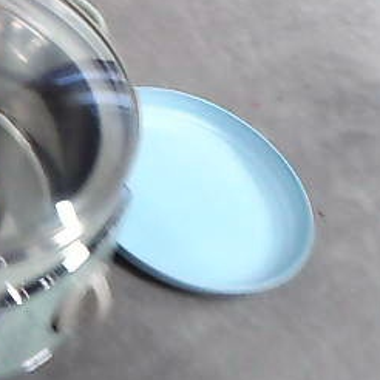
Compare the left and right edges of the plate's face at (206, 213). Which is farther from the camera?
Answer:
right
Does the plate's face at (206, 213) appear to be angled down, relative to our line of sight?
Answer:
no
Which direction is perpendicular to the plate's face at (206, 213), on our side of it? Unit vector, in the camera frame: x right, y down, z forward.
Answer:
x=0.38, y=-0.64, z=-0.66
